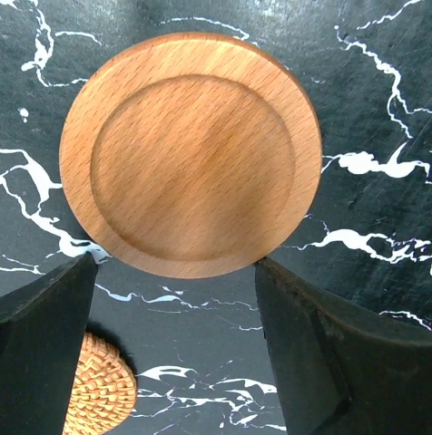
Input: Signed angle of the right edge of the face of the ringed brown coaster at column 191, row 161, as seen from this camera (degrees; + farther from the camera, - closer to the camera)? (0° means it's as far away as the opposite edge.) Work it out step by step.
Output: Normal (right, down, forward): x=0.11, y=0.55, z=-0.83
Result: 3
